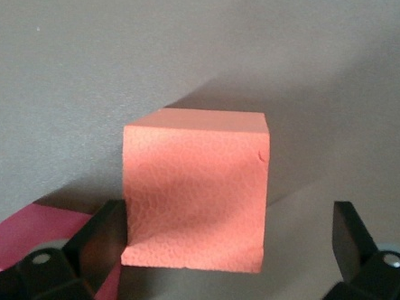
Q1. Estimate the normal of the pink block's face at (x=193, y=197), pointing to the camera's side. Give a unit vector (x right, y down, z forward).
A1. x=-0.14, y=0.24, z=-0.96

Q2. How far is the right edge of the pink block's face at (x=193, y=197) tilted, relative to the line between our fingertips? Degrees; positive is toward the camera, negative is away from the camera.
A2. -1

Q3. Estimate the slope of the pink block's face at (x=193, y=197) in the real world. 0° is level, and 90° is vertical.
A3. 1°

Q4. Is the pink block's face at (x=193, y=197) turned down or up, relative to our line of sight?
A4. down

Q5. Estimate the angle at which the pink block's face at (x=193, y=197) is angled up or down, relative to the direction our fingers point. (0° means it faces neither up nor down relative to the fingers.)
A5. up by 1°

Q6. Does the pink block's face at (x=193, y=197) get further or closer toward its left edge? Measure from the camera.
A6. further

